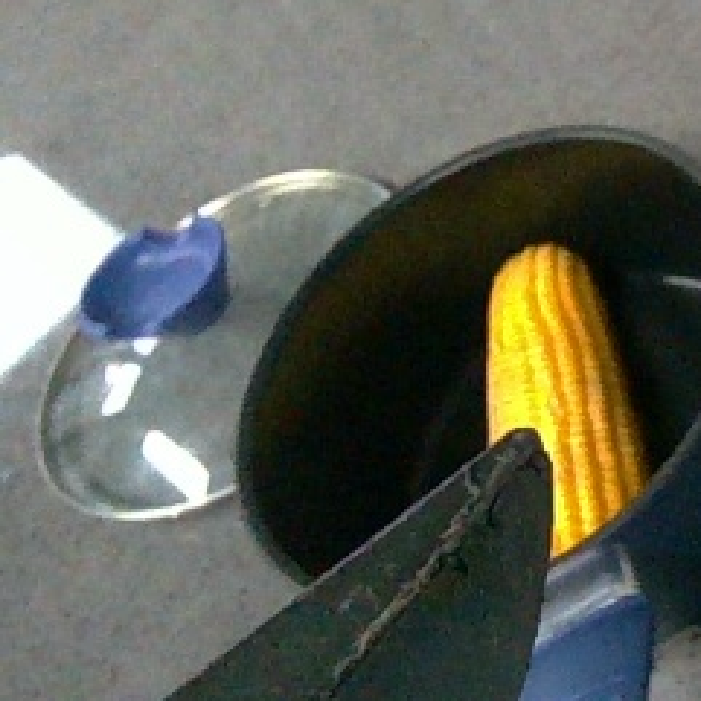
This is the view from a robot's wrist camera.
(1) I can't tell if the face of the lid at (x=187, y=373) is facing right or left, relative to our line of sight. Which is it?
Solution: left
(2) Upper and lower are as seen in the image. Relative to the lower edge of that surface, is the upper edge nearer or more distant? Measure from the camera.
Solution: more distant
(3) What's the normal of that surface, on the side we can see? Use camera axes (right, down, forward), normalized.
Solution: x=-0.53, y=-0.54, z=-0.65
